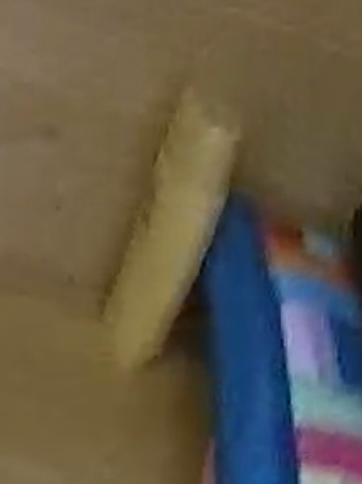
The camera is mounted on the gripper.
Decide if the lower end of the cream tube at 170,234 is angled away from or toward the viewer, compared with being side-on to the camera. away
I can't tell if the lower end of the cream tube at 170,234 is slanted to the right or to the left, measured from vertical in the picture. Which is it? left
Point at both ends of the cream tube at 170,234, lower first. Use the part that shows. 117,367 and 214,99
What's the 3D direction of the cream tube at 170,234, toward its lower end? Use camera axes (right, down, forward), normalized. (-0.35, 0.81, 0.47)
